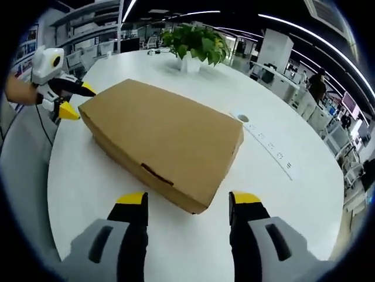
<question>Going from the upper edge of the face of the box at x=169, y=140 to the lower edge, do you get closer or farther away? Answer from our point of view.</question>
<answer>closer</answer>
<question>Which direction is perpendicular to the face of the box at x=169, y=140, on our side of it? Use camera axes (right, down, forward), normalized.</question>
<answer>x=0.12, y=-0.66, z=-0.74</answer>
